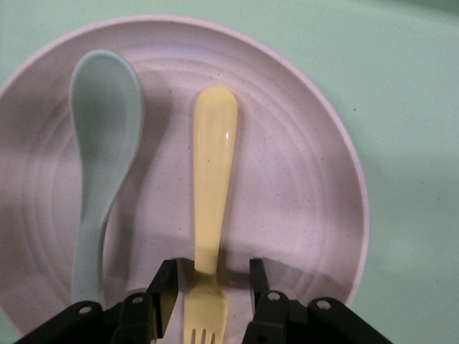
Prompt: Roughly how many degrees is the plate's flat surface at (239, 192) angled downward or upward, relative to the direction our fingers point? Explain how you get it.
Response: Normal (right, down, forward): x=-0.04, y=0.16, z=-0.99
Fingers: x=0.00, y=-0.11, z=0.99
Result: 3° down.

